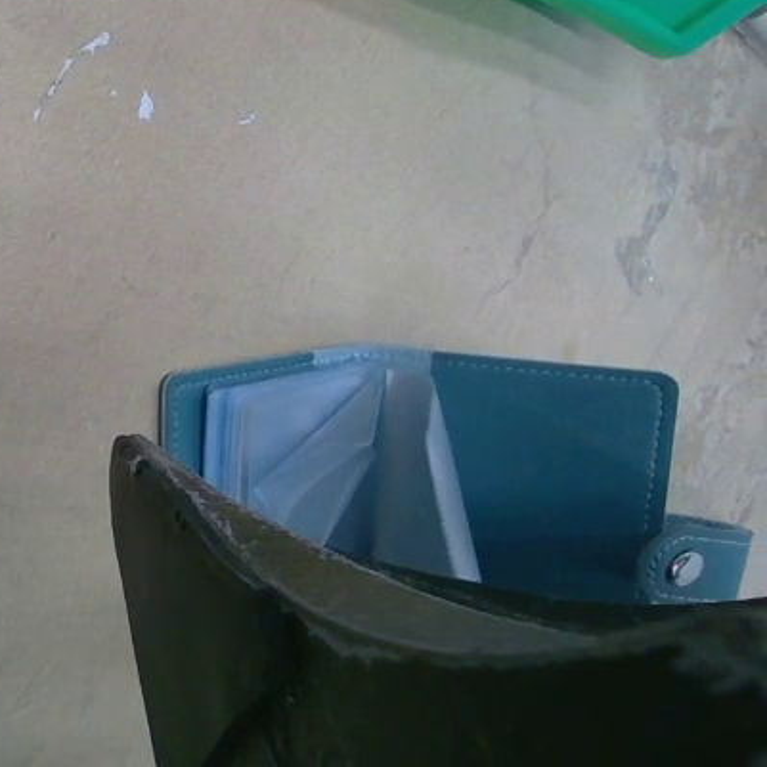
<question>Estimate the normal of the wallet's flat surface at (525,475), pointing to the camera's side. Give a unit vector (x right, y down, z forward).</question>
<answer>[-0.07, -0.06, -1.00]</answer>
